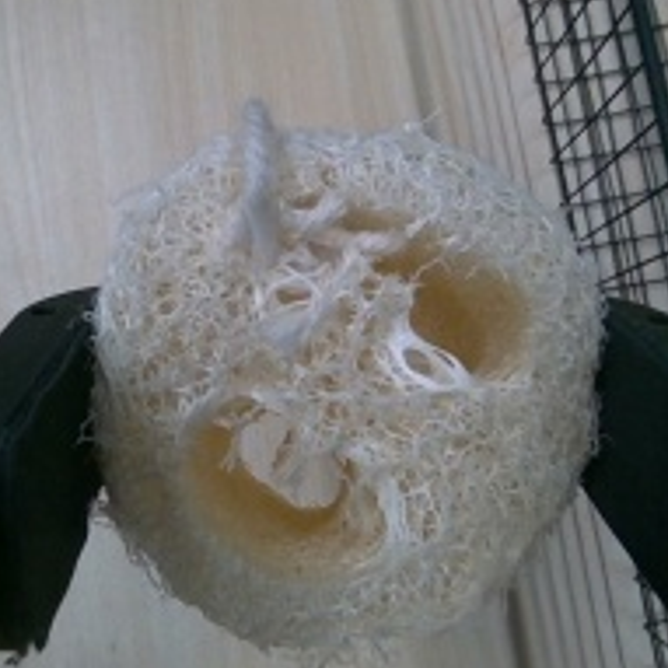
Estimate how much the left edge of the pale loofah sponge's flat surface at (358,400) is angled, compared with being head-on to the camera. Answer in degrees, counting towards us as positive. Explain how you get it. Normal (right, down, forward): (0.08, 0.12, -0.99)
Result: 7
